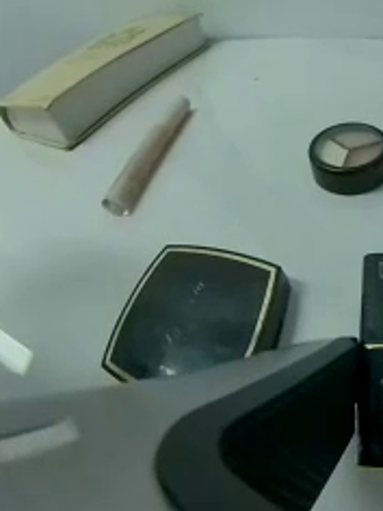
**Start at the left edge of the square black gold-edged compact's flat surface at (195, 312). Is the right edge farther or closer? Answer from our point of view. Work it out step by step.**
Normal (right, down, forward): [-0.43, -0.55, -0.72]
Result: closer

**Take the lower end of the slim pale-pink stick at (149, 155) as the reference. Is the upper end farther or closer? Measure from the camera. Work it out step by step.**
Ends: upper (189, 100); lower (112, 214)
Axis, lower to upper (right, down, forward): [0.29, -0.82, 0.49]
Result: farther

